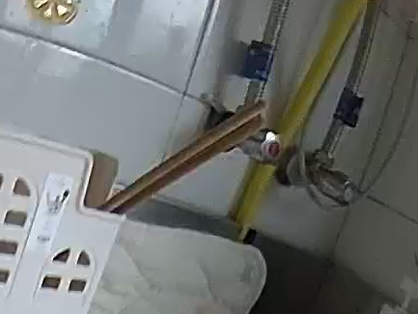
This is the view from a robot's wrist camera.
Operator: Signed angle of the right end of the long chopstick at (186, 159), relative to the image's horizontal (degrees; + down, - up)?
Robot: -32
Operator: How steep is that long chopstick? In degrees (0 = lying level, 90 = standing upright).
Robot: 55 degrees
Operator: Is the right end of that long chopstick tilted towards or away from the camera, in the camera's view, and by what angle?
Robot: 5 degrees away
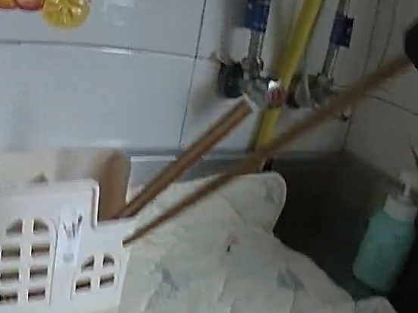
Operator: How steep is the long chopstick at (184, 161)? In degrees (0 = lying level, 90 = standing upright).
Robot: 54 degrees
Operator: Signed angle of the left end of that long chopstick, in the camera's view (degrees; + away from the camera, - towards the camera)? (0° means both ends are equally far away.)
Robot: 11
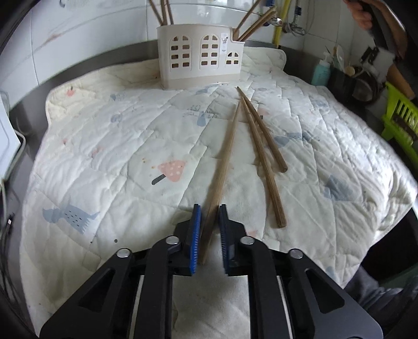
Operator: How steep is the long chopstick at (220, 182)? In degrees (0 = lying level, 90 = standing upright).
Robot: 0 degrees
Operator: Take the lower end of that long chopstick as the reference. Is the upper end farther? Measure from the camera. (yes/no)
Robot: yes
